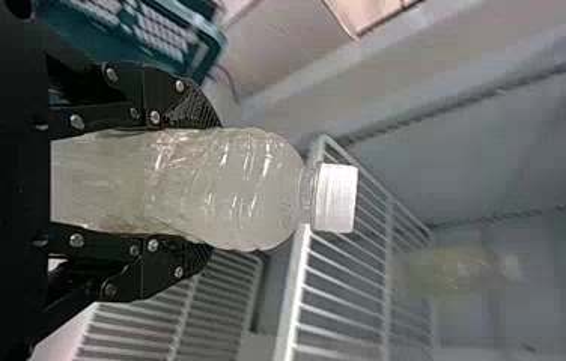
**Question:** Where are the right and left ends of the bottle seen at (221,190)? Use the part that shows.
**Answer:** (355,202) and (49,174)

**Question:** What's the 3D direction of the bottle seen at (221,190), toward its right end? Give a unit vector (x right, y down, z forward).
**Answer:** x=0.99, y=0.10, z=0.11

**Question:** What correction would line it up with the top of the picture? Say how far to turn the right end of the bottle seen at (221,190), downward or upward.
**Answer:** turn it 5° upward

